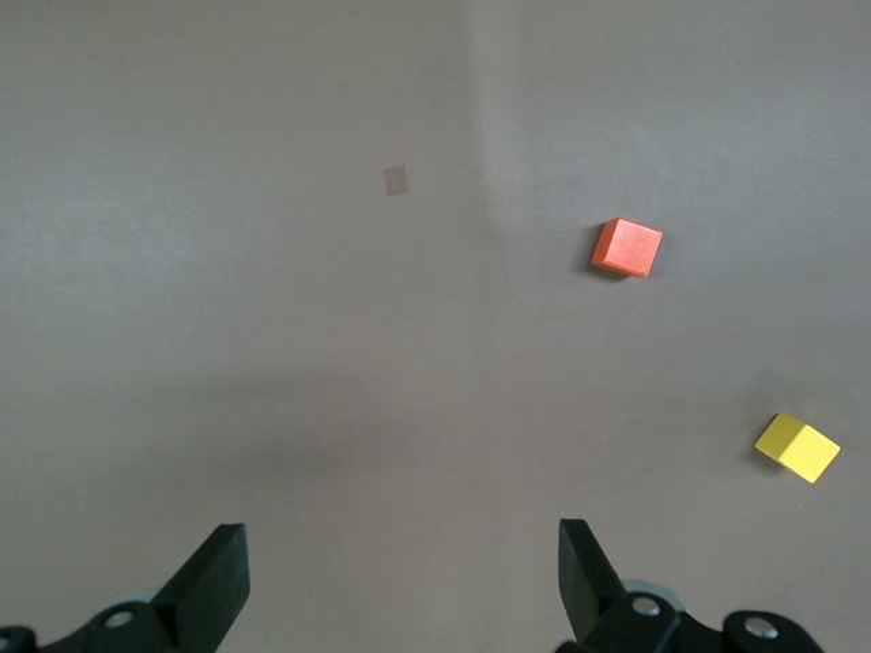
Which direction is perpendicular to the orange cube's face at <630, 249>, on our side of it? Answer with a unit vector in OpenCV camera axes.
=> (-0.02, 0.10, -1.00)
